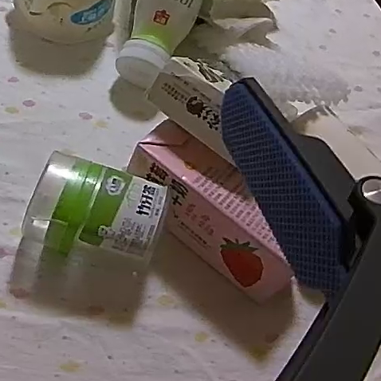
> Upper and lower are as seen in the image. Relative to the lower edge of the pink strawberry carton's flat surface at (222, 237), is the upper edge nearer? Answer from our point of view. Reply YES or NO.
YES
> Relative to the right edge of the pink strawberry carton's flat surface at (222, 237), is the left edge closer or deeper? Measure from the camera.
Deeper.
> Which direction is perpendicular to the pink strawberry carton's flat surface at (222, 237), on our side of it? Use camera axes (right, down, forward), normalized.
[-0.58, 0.55, -0.61]
